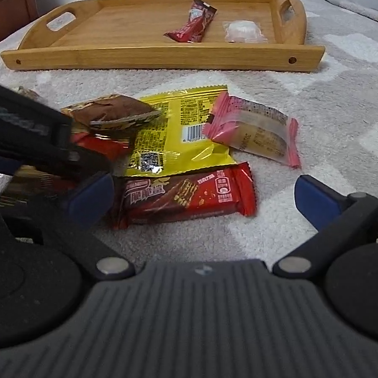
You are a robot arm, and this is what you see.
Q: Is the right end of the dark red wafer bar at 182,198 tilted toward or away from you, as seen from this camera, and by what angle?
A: 3° toward me
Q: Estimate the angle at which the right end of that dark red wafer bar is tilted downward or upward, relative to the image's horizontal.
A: 7° upward
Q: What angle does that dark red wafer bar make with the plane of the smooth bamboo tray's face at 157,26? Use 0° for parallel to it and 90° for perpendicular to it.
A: 2°
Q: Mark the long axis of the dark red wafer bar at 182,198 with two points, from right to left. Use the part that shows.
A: 254,187 and 110,205
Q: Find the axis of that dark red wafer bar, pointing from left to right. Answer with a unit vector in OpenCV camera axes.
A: x=0.99, y=-0.14, z=-0.03
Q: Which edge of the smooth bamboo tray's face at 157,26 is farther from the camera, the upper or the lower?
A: the upper edge
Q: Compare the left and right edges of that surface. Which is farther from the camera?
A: the left edge
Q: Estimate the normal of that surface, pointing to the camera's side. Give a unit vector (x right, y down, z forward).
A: x=-0.09, y=-0.70, z=-0.71
